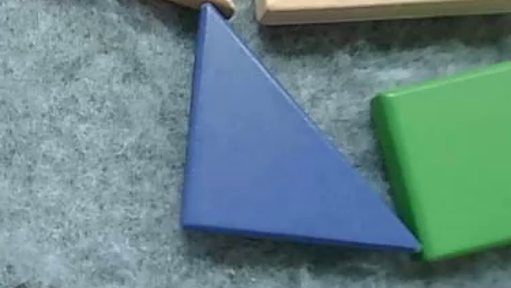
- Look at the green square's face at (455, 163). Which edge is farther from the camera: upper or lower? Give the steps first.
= Normal (right, down, forward): x=0.16, y=-0.17, z=-0.97
Result: The upper edge
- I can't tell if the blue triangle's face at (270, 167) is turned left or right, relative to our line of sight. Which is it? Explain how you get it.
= Normal (right, down, forward): x=0.21, y=-0.19, z=-0.96
Result: Right
